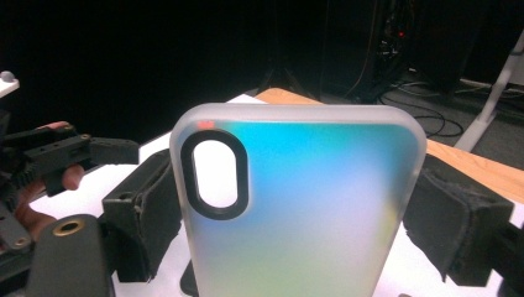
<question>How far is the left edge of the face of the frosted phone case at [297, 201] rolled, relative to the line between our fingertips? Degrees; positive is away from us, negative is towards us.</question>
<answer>0</answer>
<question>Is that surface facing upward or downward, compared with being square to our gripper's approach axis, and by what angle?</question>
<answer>down by 9°</answer>
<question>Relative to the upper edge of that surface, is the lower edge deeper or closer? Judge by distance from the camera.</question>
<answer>deeper</answer>
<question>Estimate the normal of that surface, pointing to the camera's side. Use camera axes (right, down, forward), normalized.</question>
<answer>(0.00, 0.45, -0.89)</answer>
